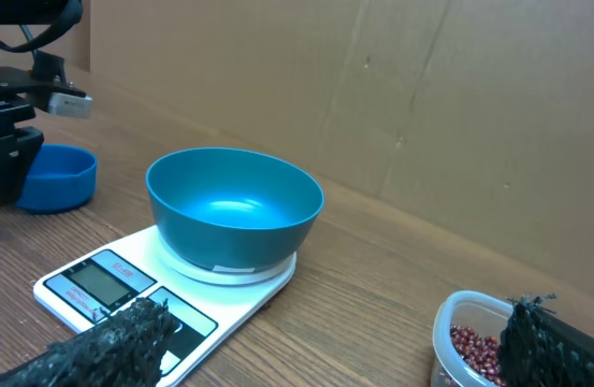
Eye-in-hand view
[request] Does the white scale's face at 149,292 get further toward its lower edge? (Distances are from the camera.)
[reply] No
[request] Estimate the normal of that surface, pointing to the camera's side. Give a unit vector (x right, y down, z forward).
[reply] [0.16, -0.84, -0.52]
